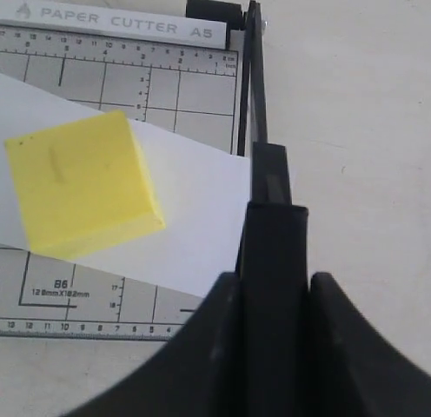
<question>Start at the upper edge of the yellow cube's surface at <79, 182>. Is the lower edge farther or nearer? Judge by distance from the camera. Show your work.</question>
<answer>Normal (right, down, forward): (-0.02, -0.19, -0.98)
Result: nearer</answer>
